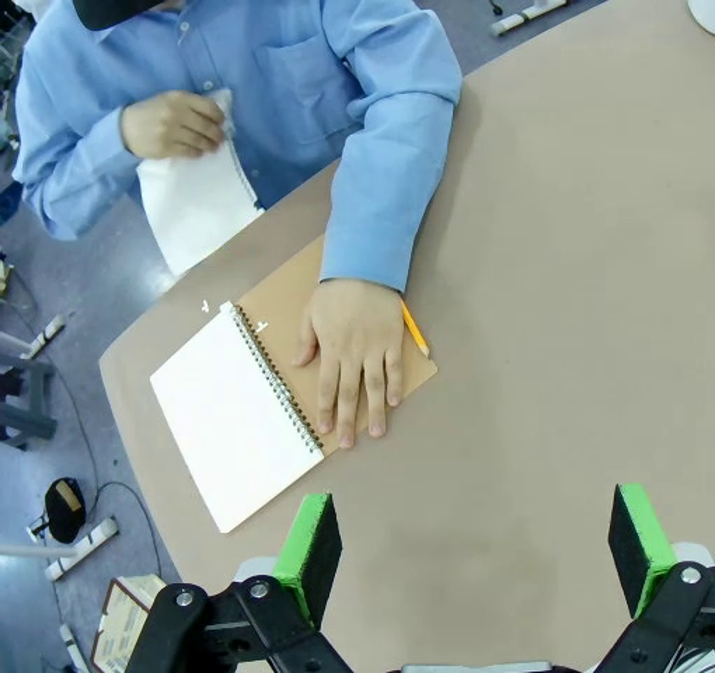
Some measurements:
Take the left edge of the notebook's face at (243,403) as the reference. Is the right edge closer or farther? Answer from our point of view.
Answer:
Closer.
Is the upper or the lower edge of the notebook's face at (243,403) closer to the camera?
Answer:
Lower.
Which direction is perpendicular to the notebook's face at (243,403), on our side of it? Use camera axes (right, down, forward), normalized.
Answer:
(-0.34, -0.30, -0.89)
